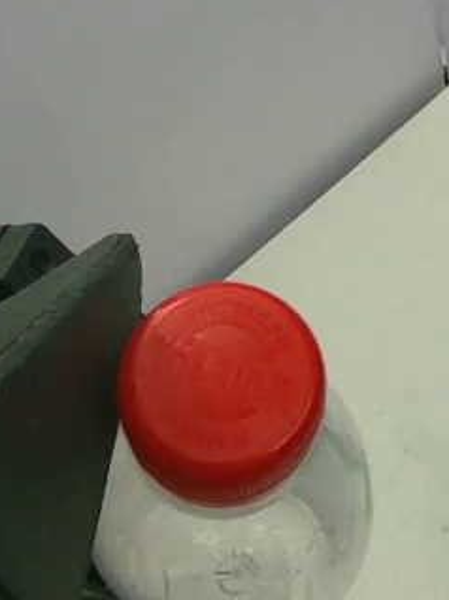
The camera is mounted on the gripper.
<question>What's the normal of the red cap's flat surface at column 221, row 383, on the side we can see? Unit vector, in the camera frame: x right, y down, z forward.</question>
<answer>[-0.01, -0.39, -0.92]</answer>
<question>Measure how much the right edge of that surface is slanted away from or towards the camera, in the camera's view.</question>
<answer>Towards by 1°.</answer>
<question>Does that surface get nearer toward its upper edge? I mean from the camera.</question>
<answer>No.</answer>
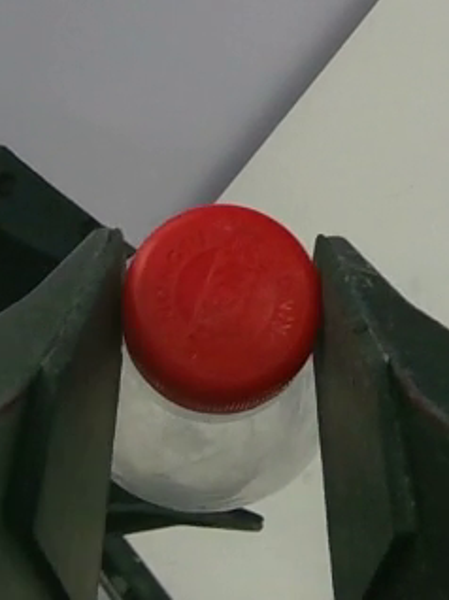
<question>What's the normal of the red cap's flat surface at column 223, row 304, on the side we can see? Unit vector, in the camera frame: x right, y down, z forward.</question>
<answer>[0.00, -0.32, -0.95]</answer>
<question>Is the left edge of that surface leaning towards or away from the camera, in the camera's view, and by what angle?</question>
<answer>0°.</answer>
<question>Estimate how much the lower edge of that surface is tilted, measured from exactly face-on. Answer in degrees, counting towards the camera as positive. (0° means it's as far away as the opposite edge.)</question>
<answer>18</answer>
